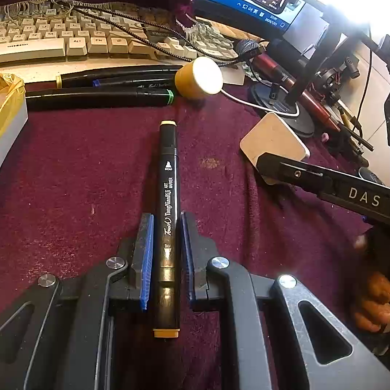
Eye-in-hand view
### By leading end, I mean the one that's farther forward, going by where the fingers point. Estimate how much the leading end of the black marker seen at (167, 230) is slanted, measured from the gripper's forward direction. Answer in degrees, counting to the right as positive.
2

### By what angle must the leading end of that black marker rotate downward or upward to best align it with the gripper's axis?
turn it downward by 33 degrees

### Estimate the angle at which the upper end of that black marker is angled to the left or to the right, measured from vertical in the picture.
to the right by 1 degree

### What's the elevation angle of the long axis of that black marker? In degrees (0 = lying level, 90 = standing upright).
2 degrees

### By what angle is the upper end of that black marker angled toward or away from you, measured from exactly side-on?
away from me by 31 degrees

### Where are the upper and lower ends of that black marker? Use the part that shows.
(169, 120) and (165, 337)

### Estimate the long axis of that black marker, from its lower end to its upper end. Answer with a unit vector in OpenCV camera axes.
(-0.06, -0.84, 0.54)

